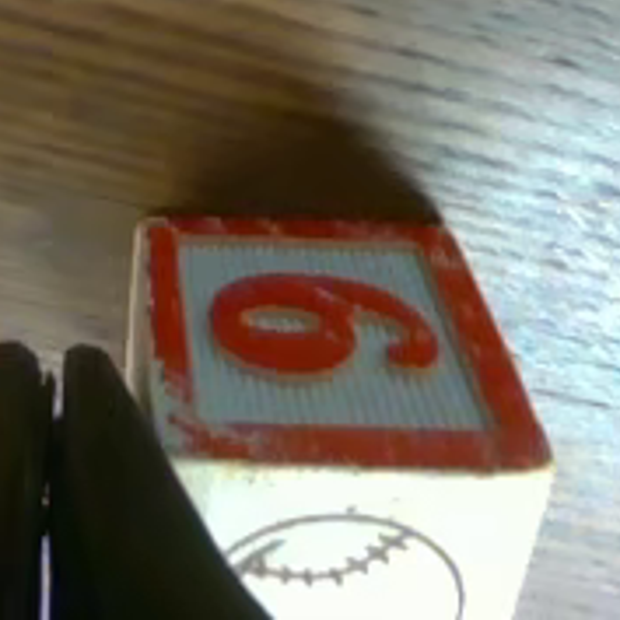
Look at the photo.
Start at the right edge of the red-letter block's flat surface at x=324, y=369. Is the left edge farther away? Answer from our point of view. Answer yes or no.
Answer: No.
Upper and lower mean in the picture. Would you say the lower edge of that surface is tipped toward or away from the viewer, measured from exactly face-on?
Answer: Toward.
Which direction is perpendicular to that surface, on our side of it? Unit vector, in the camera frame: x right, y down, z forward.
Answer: [0.18, -0.69, -0.70]
